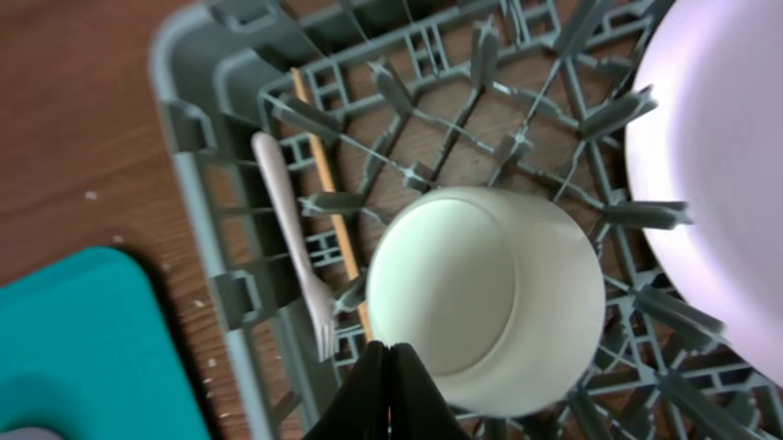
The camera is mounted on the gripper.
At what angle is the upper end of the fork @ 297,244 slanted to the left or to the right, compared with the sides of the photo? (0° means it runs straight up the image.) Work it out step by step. Ends: upper 261,131; lower 334,356
Result: Left by 18°
